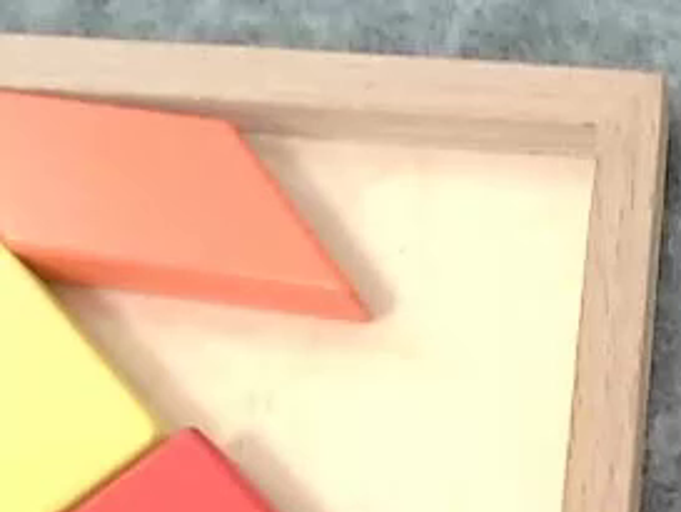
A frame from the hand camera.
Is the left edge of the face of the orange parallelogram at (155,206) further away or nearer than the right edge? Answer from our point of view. further away
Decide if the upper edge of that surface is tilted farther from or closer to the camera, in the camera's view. farther
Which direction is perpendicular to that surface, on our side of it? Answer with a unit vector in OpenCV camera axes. (-0.29, -0.51, -0.81)
